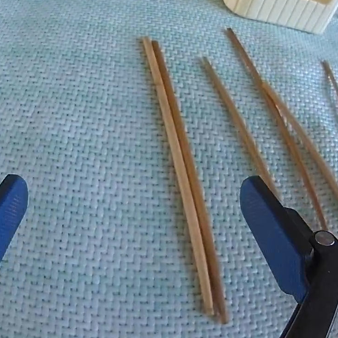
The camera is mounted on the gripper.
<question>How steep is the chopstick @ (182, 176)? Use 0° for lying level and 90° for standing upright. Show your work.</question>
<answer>Ends: lower (211, 315); upper (146, 37)
Axis, upper to lower (right, down, forward): x=0.20, y=0.90, z=-0.39
Up: x=0.21, y=-0.41, z=-0.89
Result: 1°</answer>
